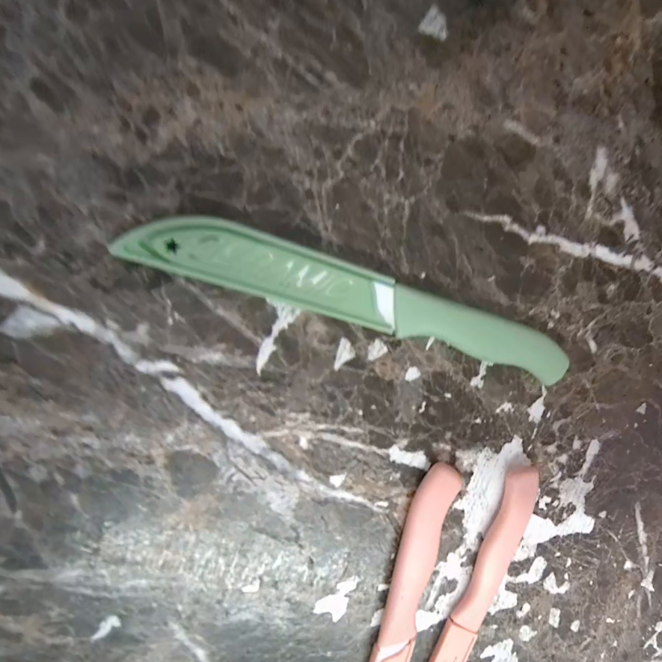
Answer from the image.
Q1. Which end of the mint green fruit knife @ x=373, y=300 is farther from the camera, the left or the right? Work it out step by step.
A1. Ends: right x=568, y=362; left x=113, y=219
Axis, left to right (right, down, forward): (0.96, 0.22, 0.17)
Result: The right end

